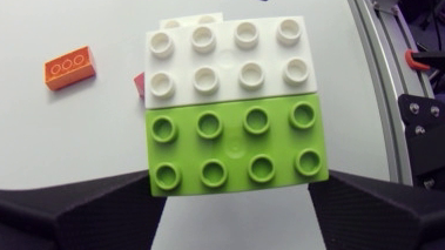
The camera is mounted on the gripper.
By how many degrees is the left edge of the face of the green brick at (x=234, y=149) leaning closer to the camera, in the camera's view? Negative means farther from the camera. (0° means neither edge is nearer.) -1
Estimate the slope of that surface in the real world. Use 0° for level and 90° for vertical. 19°.
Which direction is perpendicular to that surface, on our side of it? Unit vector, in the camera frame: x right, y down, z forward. [-0.06, -0.09, -0.99]
